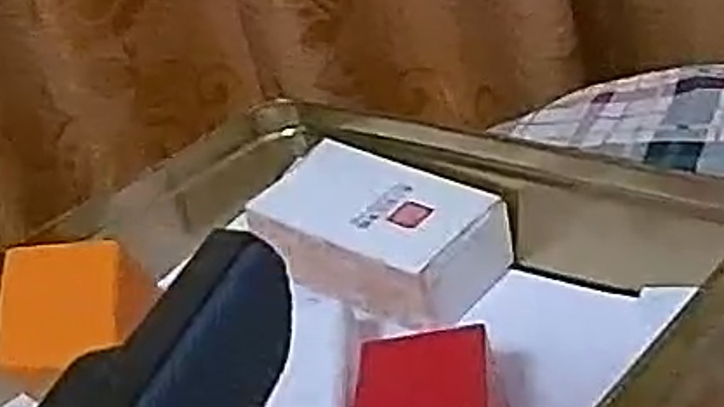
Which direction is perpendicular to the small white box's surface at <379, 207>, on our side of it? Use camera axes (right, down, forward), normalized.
x=-0.27, y=-0.77, z=-0.58
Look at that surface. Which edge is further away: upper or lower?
The upper edge
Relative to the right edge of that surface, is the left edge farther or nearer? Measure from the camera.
Farther
